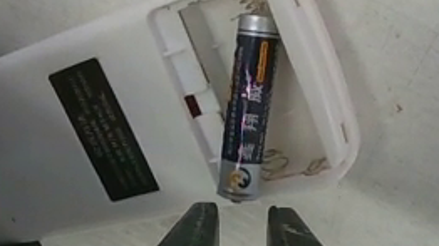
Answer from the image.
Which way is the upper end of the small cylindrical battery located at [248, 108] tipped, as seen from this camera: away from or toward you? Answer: toward me
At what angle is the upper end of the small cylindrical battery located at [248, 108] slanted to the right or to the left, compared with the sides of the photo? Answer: 9 deg to the right
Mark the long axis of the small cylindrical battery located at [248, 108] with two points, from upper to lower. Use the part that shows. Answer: [262, 15] and [234, 201]
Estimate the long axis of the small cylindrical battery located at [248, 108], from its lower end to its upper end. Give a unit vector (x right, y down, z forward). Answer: [0.13, -0.94, -0.32]
